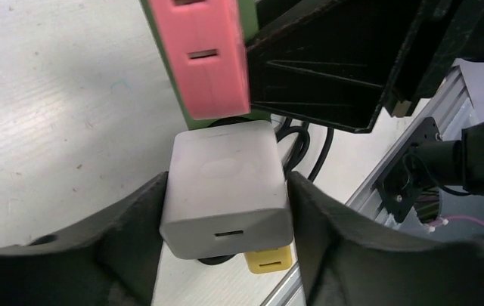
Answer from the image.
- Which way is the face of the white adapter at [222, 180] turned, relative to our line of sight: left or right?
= left
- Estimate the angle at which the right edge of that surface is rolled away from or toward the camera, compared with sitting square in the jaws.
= toward by 9 degrees
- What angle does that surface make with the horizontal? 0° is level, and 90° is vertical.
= 55 degrees
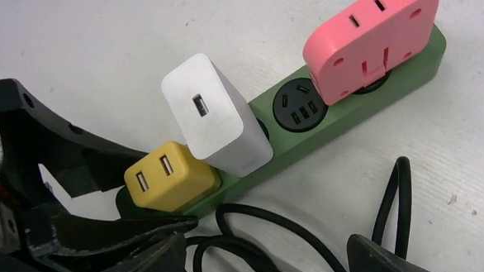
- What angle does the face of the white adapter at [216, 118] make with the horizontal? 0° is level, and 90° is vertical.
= 2 degrees
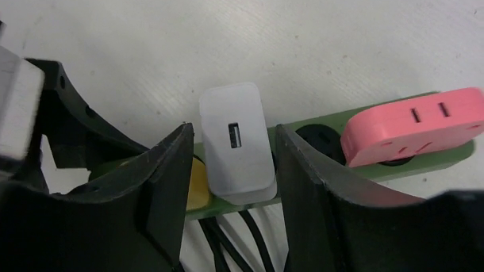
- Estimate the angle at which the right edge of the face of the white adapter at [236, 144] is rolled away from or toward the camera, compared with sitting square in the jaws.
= toward by 7 degrees
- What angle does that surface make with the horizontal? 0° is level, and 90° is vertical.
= 10 degrees
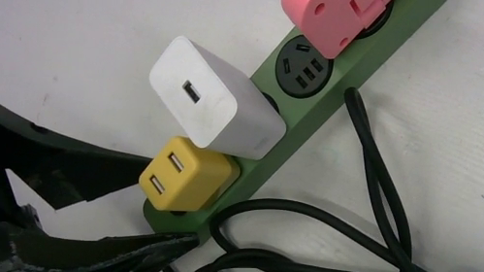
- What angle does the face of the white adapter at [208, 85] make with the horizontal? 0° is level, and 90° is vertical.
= 1 degree
